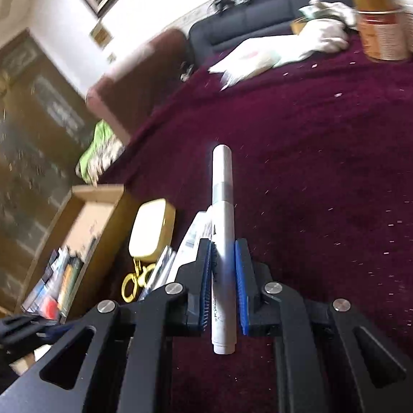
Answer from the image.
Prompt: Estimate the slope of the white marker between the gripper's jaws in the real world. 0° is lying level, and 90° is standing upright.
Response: 10 degrees

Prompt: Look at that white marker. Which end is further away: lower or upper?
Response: the upper end

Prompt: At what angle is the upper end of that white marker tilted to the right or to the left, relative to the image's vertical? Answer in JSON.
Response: {"direction": "left", "degrees": 1}

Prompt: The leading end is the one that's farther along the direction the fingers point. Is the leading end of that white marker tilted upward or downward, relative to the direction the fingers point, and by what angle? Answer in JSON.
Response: {"direction": "up", "degrees": 45}

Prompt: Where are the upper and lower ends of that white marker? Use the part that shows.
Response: x=222, y=144 and x=226, y=354

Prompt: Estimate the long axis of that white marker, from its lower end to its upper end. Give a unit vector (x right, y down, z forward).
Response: x=0.02, y=-0.90, z=0.43

